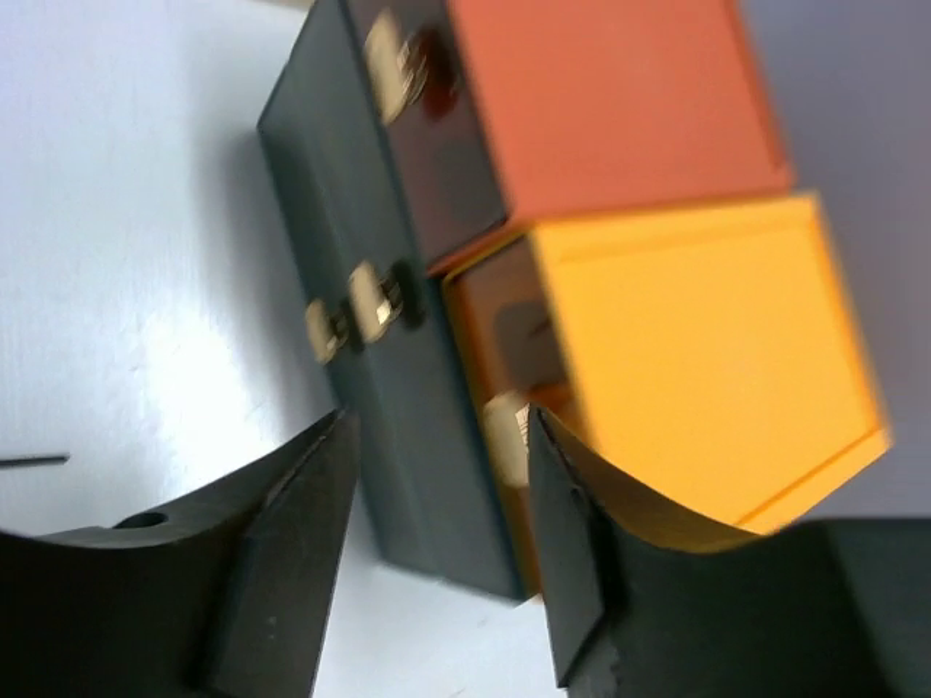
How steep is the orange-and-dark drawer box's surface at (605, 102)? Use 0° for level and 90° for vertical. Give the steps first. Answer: Normal (right, down, forward): (0.53, -0.20, -0.82)
Up: (0.55, -0.20, -0.81)
Result: 2 deg
